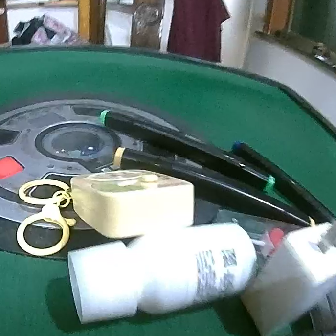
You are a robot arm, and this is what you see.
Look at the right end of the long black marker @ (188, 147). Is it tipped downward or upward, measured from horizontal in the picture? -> Down.
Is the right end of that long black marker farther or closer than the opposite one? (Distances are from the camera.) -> Closer.
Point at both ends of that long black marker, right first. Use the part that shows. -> (272, 188) and (99, 115)
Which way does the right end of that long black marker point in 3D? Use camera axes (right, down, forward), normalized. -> (0.91, 0.37, -0.21)
